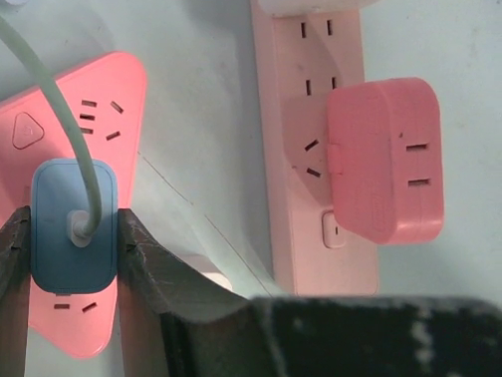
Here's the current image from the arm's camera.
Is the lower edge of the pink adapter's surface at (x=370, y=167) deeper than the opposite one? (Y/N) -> Y
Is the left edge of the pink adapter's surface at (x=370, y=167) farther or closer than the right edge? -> farther
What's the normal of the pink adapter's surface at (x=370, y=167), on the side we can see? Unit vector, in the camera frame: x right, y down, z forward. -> [-0.97, 0.10, -0.24]
